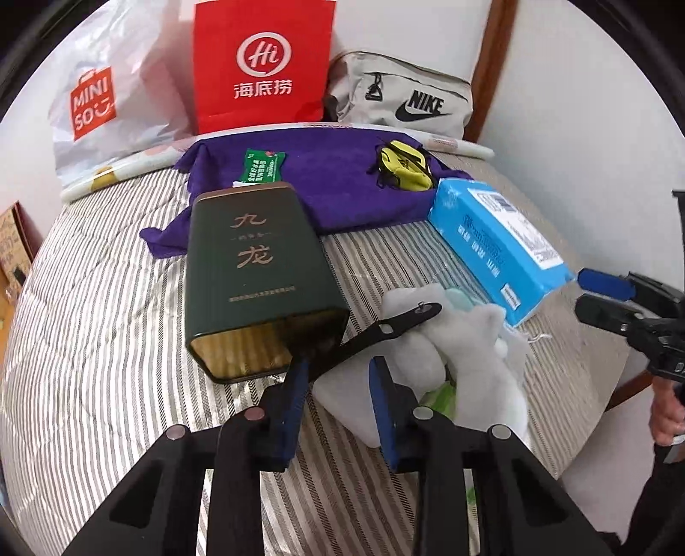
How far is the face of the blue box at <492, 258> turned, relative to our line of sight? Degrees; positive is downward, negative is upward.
13
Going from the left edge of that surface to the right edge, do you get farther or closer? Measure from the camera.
Closer
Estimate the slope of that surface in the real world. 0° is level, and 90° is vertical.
86 degrees
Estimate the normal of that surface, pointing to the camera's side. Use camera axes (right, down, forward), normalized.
(-0.92, 0.24, -0.30)
